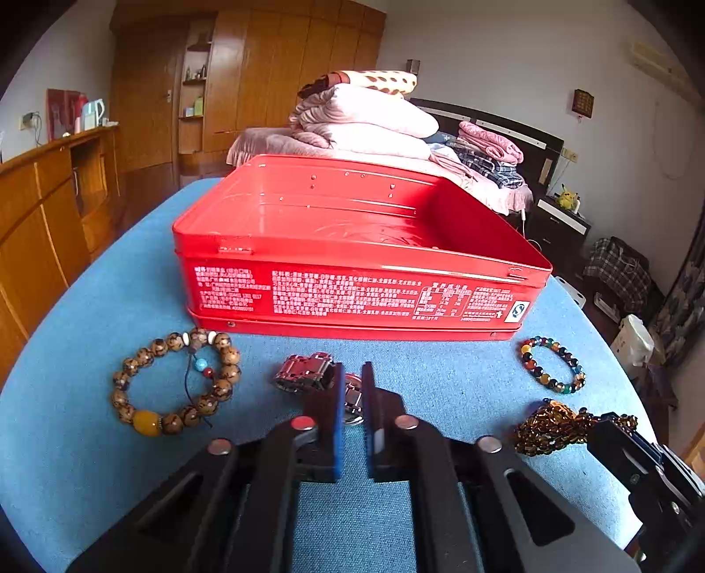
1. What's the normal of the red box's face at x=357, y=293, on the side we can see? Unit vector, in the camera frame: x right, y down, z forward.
(0.09, 0.60, -0.80)
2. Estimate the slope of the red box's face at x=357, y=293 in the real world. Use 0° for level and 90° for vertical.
90°.
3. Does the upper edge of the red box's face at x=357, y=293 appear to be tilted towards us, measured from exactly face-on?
Yes.
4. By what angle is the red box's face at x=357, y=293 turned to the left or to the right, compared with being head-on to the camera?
Right by 8°.
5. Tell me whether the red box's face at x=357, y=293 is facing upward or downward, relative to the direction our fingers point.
Down.
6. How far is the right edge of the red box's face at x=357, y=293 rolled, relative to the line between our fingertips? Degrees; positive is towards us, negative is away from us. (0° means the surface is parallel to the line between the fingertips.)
-5
